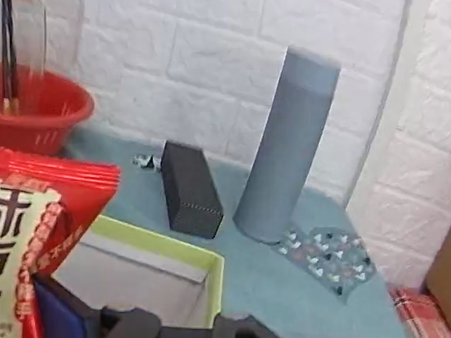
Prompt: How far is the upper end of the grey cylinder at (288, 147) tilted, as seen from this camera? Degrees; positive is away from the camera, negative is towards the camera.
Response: -16

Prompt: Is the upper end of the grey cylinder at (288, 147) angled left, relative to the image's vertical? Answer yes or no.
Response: No.

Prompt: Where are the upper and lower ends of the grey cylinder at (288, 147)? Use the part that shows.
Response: (315, 54) and (253, 238)

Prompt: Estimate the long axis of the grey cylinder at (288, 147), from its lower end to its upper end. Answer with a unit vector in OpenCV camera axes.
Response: x=0.31, y=-0.88, z=-0.35

